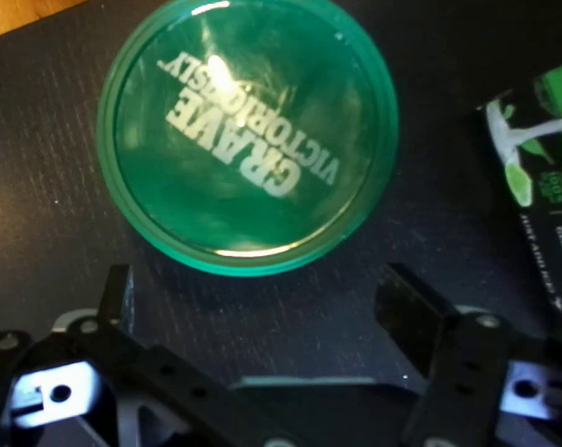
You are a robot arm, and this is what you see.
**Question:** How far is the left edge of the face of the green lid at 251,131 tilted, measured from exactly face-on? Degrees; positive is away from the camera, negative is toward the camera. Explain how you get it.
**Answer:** Normal (right, down, forward): [0.15, -0.02, -0.99]
Result: -5

